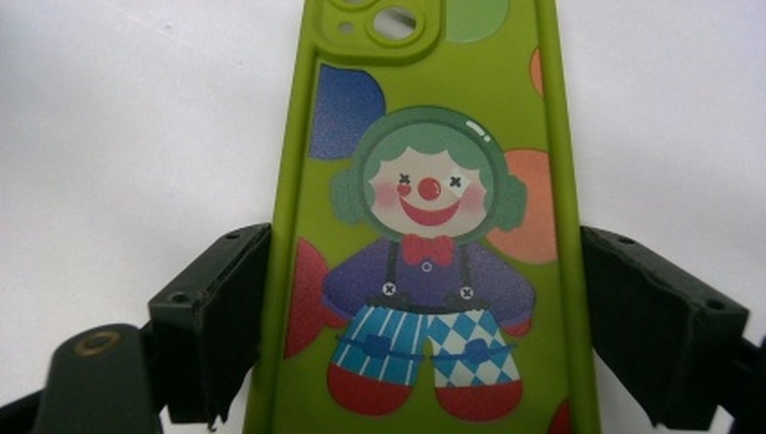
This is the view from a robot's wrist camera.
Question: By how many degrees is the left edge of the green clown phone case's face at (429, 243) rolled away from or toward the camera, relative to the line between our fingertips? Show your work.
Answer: Normal (right, down, forward): (-0.04, -0.27, -0.96)
Line between the fingertips: (1.00, 0.01, 0.01)
Result: 3° away from the camera.

